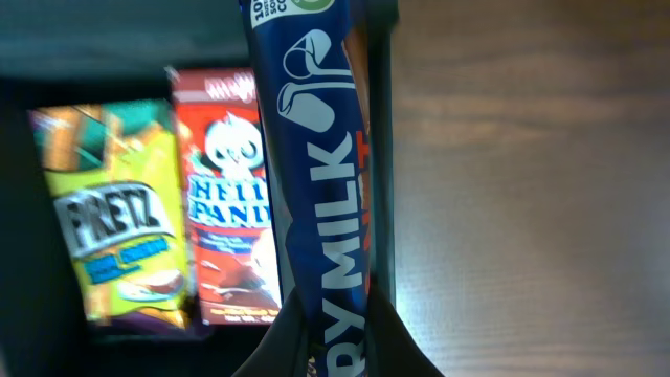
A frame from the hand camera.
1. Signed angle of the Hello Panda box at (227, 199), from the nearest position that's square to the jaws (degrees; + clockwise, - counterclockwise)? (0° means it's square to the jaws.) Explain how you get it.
Ends: upper (212, 69); lower (243, 328)
Axis, lower to upper (right, down, forward): x=-0.04, y=-0.97, z=-0.23
Fingers: x=0.00, y=-0.42, z=0.91
Result: -3
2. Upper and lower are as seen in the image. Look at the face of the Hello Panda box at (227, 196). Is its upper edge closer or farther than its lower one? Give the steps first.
Normal (right, down, forward): x=-0.09, y=0.24, z=-0.97
Result: Closer.
